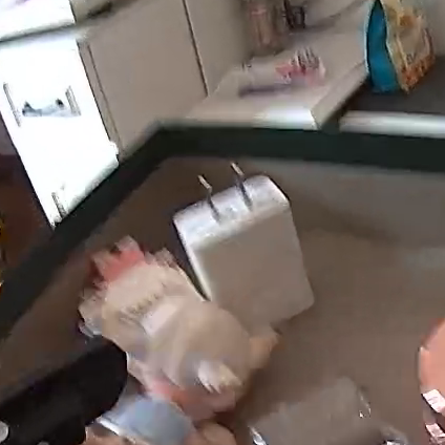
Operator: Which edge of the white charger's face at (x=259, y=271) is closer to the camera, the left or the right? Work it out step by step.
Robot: Normal (right, down, forward): x=0.31, y=0.39, z=-0.87
Result: left
